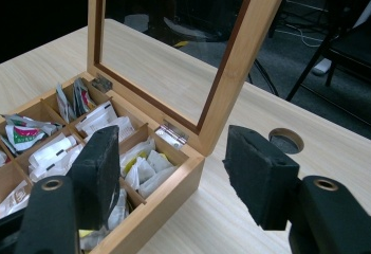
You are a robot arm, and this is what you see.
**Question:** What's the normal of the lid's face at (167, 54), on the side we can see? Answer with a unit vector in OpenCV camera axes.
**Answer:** [-0.60, 0.33, -0.73]

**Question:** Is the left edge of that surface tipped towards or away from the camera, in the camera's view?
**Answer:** Away.

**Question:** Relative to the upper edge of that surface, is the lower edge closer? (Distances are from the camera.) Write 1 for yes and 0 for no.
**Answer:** 0

